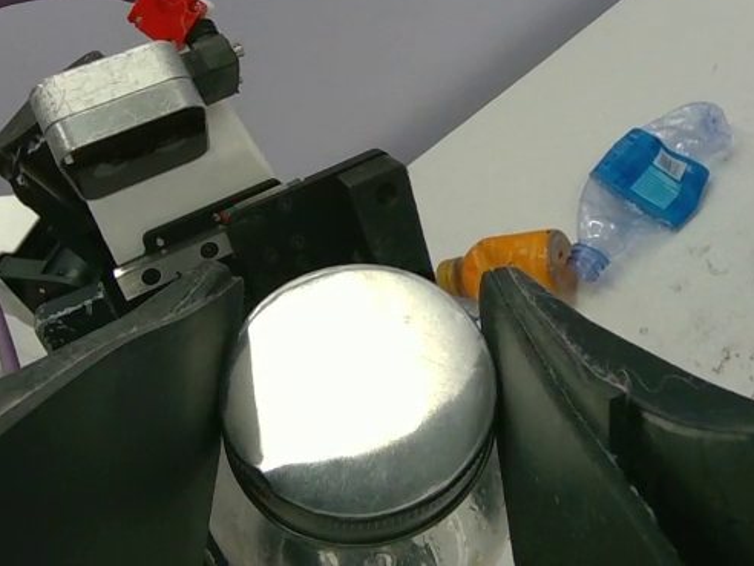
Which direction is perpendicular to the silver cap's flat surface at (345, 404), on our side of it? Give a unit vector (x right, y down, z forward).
(-0.08, -0.49, -0.87)
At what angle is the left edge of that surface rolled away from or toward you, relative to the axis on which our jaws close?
away by 5 degrees
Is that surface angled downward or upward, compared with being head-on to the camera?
up
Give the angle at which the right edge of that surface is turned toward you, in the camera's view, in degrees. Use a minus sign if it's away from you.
7
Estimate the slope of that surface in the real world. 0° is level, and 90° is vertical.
24 degrees
